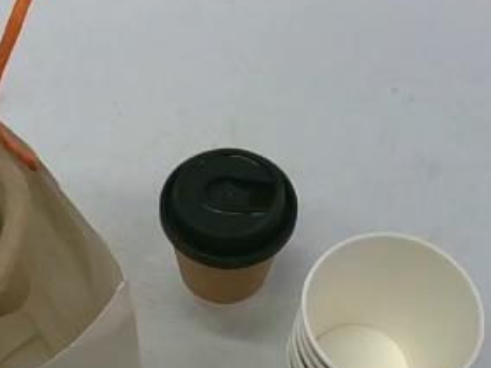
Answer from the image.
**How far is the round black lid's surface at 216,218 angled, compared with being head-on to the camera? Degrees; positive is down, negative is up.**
-36

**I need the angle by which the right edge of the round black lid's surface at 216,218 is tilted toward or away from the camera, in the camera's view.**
1° away

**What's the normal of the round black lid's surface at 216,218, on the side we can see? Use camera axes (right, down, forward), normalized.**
(0.05, -0.63, -0.78)

